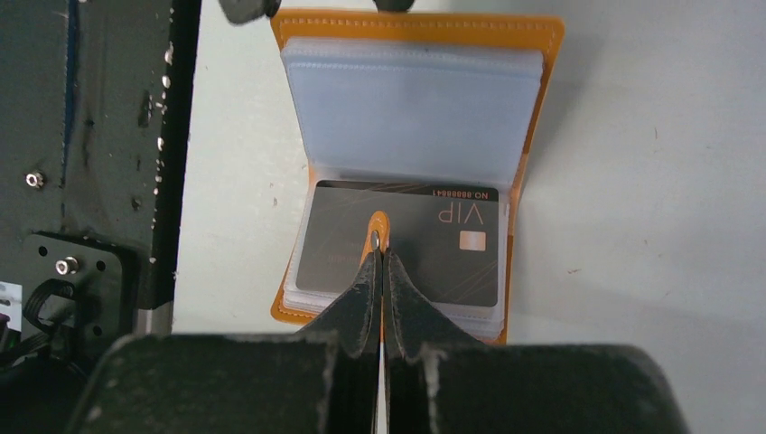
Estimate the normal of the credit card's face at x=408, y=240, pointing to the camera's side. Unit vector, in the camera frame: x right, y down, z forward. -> (-0.13, -0.39, -0.91)
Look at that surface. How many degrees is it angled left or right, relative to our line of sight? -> Left by 4 degrees
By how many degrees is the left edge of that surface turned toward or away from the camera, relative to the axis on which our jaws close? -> Away by 8 degrees
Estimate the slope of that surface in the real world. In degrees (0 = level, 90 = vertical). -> 31 degrees
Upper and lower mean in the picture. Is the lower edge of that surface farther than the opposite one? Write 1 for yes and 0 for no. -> 0
